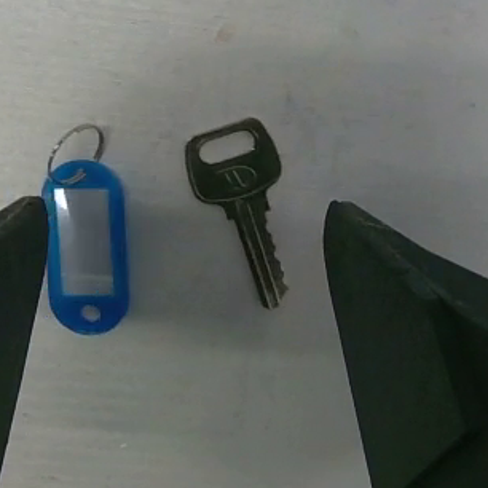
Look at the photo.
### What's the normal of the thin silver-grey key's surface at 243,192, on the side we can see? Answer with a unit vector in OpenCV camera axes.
(0.07, 0.31, -0.95)

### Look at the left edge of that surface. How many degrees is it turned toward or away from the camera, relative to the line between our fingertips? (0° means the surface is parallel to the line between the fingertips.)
0°

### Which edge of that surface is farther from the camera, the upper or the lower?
lower

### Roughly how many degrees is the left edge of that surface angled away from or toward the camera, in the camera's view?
4° toward

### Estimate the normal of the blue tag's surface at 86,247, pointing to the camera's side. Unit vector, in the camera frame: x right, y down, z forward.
(0.05, 0.31, -0.95)

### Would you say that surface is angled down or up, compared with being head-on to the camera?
down

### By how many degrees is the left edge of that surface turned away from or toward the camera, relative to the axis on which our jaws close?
1° away

